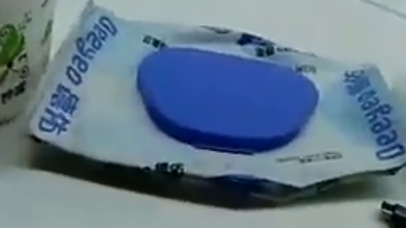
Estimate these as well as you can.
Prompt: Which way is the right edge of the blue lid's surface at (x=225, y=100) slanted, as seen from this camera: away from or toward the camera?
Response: Away

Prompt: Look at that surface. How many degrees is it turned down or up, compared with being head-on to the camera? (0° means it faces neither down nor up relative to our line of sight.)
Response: Up by 49 deg

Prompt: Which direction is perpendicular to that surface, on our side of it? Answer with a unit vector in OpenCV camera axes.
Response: (0.12, -0.72, -0.69)

